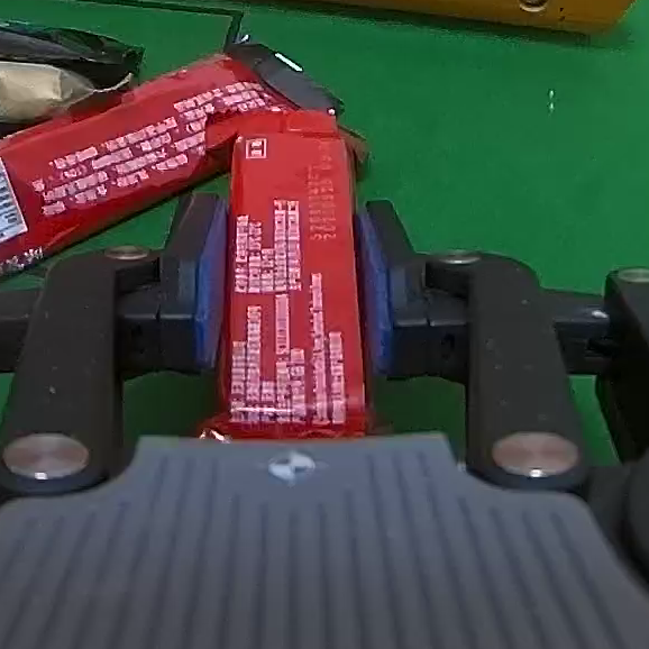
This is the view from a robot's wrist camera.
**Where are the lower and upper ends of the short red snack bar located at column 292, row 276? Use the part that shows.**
column 290, row 440 and column 293, row 111

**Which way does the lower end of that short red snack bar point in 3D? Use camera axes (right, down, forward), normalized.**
(0.02, 0.81, -0.58)

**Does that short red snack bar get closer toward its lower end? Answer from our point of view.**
yes

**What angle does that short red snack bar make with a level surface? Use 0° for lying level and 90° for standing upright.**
5°

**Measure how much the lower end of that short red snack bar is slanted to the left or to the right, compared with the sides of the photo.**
0°

